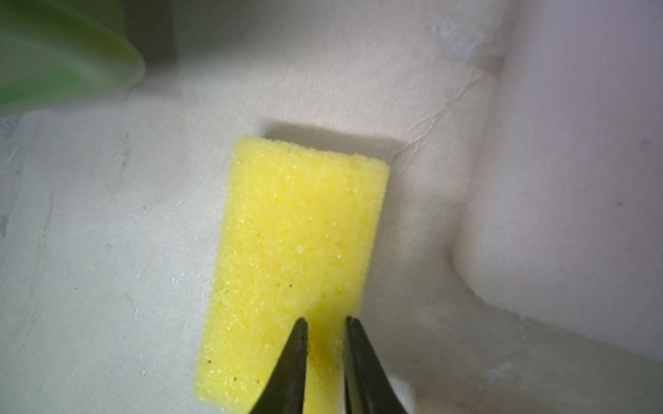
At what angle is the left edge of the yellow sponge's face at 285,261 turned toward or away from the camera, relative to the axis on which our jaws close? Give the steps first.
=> Normal (right, down, forward): x=-0.15, y=-0.02, z=-0.99
Line between the fingertips: x=1.00, y=0.01, z=0.01
Result: Away by 9°
